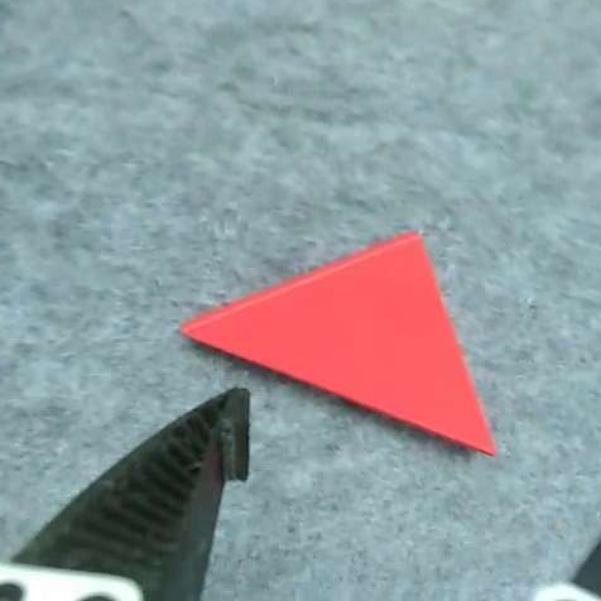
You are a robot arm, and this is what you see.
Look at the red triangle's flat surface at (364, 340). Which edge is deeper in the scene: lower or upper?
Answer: The lower edge.
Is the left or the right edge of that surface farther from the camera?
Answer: The right edge.
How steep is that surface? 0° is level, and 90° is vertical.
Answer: 1°.
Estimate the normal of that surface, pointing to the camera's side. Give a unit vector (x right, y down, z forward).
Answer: x=0.12, y=0.15, z=-0.98
